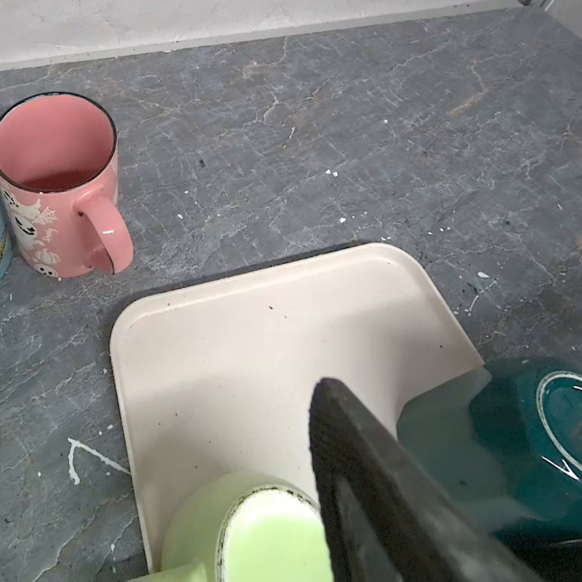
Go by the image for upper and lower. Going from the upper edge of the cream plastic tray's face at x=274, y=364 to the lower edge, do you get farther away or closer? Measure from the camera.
closer
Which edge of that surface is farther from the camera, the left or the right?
the right edge
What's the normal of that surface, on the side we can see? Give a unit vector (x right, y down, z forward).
x=0.29, y=-0.43, z=-0.85
